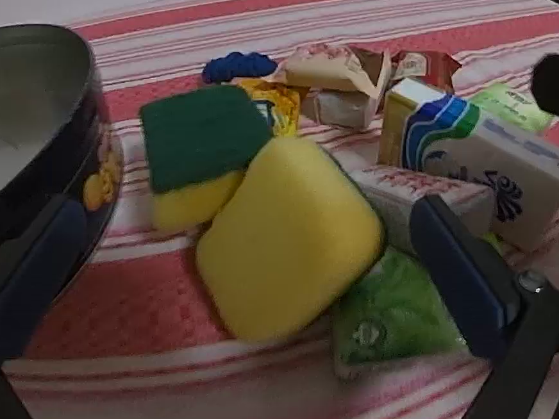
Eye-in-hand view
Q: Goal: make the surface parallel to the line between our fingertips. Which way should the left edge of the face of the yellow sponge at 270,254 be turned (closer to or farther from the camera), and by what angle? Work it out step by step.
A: Normal (right, down, forward): (-0.67, -0.04, -0.74)
Line between the fingertips: (1.00, -0.01, 0.09)
Result: Turn it 47 deg closer to the camera
